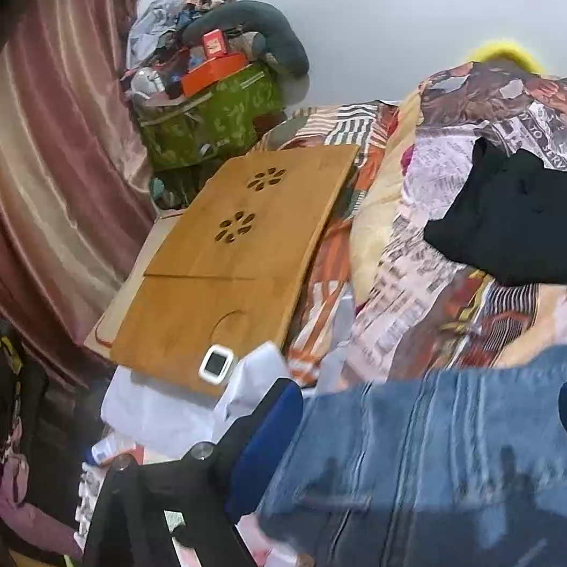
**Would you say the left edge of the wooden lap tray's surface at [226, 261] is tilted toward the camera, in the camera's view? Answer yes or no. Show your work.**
Normal (right, down, forward): x=-0.36, y=-0.61, z=-0.71
Result: No

